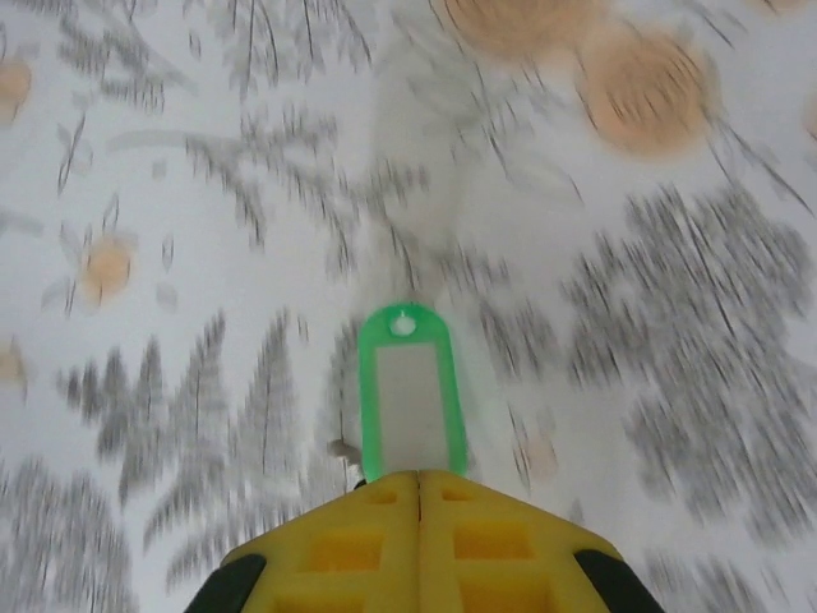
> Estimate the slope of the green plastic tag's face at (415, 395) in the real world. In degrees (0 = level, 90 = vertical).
31 deg
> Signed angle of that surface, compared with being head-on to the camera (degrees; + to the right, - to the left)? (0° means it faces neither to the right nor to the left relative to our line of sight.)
6
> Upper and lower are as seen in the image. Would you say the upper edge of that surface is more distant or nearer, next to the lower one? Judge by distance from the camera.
more distant
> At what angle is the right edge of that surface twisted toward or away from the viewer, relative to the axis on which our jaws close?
6 deg away from the viewer
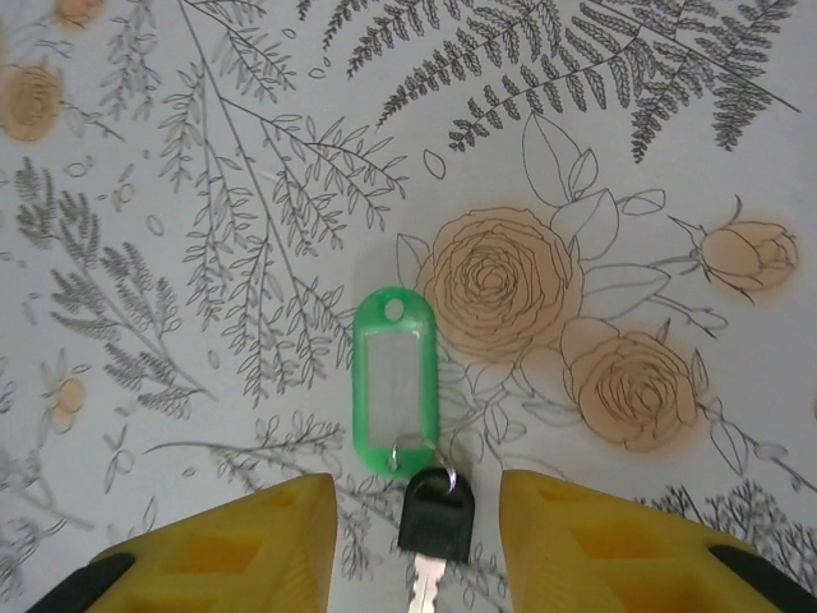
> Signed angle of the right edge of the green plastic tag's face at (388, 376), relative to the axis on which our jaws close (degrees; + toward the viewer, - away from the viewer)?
15
